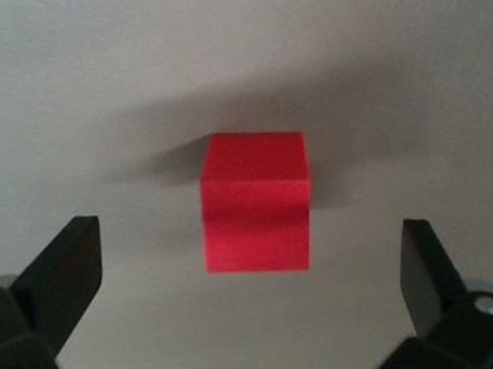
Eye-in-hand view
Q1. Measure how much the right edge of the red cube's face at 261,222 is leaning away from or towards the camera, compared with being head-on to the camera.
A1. 3° towards the camera.

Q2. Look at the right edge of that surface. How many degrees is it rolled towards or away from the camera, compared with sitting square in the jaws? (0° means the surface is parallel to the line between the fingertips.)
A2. 0°.

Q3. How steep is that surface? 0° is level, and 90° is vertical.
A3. 2°.

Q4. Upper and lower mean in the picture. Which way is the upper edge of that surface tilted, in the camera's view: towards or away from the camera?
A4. Towards the camera.

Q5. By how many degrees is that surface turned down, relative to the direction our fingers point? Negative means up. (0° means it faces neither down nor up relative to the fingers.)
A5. 10

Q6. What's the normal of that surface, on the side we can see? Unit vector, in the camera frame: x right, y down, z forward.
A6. x=-0.07, y=0.49, z=-0.87

